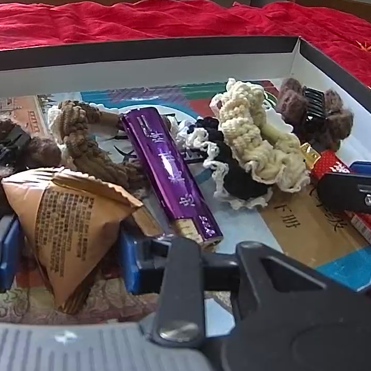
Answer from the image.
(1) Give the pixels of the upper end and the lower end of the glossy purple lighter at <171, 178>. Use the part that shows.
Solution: <134, 108> and <205, 250>
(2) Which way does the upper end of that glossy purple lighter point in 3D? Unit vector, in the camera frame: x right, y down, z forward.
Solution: [-0.42, -0.80, 0.42]
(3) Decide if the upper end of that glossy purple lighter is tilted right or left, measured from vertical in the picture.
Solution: Left
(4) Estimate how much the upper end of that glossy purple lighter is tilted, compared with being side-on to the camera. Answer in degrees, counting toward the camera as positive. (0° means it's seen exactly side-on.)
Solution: -28
